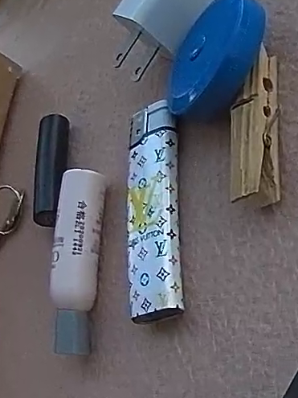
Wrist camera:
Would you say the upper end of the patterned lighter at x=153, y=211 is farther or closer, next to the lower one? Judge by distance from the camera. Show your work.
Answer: Ends: upper x=154, y=100; lower x=161, y=321
Axis, lower to upper (right, down, forward): x=-0.02, y=-0.91, z=0.42
Result: Farther.
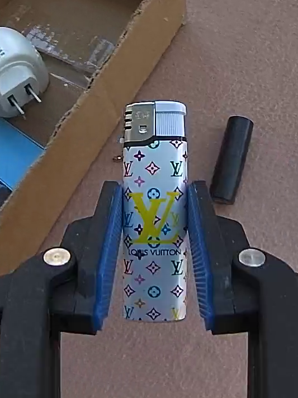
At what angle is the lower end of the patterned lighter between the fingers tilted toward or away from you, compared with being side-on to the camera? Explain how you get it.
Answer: Ends: lower x=152, y=322; upper x=155, y=100
Axis, upper to lower (right, down, forward): x=-0.01, y=1.00, z=0.01
Result: 3 deg away from me.
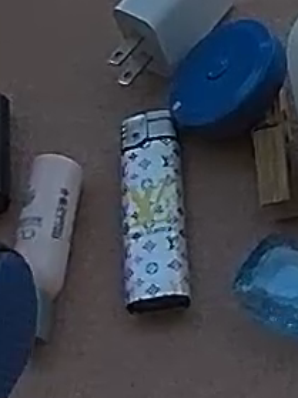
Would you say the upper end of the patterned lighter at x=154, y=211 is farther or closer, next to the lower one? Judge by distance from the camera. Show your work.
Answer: Ends: upper x=149, y=110; lower x=160, y=312
Axis, lower to upper (right, down, forward): x=-0.03, y=-0.83, z=0.55
Result: Farther.
